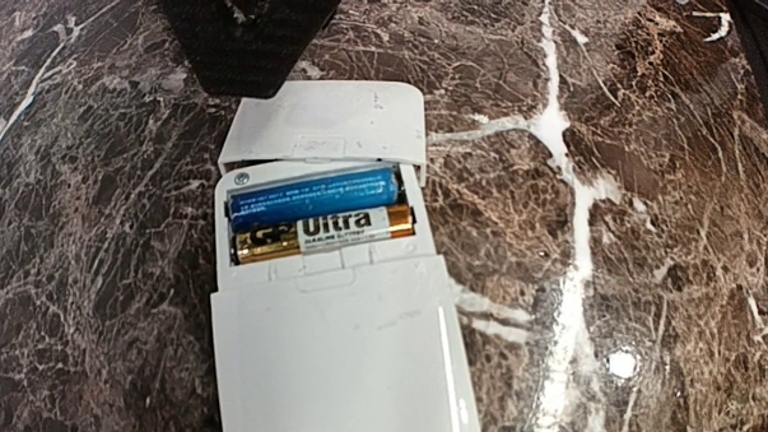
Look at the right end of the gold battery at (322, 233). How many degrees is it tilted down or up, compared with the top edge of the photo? 10 degrees up
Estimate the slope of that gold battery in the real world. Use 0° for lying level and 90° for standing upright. 0 degrees
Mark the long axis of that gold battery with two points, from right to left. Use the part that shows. (412, 218) and (232, 251)
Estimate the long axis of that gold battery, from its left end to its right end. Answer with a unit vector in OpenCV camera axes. x=0.98, y=-0.16, z=0.10
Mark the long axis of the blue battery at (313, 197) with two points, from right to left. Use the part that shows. (398, 184) and (228, 214)
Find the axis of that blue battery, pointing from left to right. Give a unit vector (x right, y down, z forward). x=0.98, y=-0.15, z=0.08
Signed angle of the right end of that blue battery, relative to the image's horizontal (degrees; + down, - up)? -10
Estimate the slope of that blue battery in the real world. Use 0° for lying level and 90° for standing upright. 0 degrees
